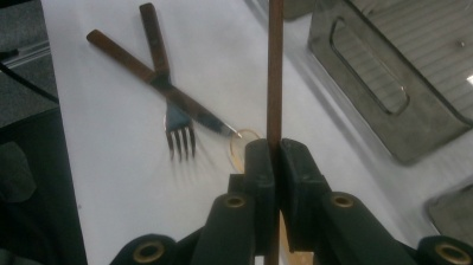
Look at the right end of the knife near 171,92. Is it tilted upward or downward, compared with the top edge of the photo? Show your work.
Ends: right 237,140; left 89,32
Result: Down
